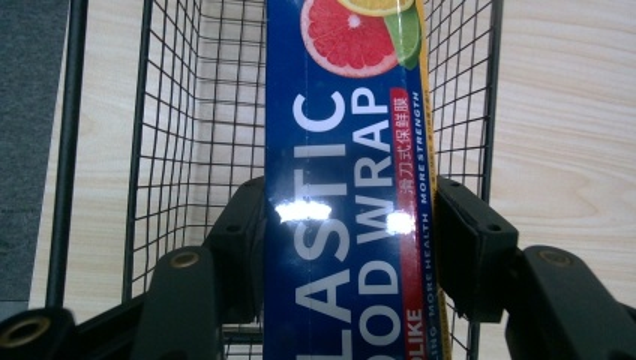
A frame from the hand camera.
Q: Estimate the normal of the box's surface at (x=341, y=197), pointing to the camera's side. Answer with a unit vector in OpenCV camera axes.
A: x=-0.01, y=-0.13, z=-0.99
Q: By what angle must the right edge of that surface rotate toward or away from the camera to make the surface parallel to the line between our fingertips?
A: Turn it away from the camera by 1 deg.
